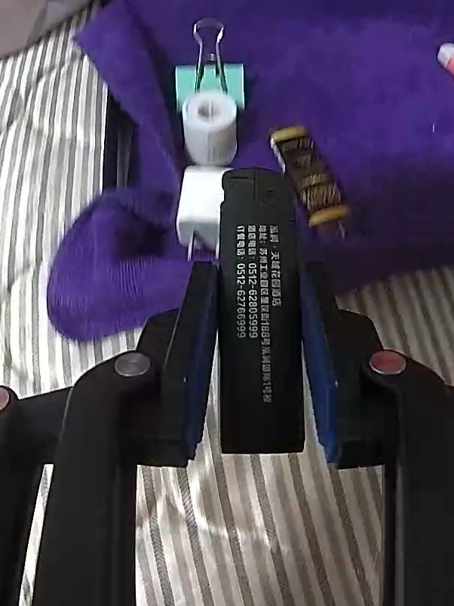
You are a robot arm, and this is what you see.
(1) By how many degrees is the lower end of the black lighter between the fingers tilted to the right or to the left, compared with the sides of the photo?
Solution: 0 deg.
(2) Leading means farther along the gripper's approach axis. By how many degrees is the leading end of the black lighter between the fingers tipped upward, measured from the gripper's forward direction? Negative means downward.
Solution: 44
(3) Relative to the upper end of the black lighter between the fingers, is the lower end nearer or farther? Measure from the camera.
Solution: Nearer.
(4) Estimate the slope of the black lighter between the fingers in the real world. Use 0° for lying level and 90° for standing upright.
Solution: 8 deg.
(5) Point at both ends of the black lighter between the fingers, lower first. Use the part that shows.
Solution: (261, 455) and (261, 168)
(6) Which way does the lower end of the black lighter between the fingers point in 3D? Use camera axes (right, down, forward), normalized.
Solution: [-0.03, 0.98, -0.21]
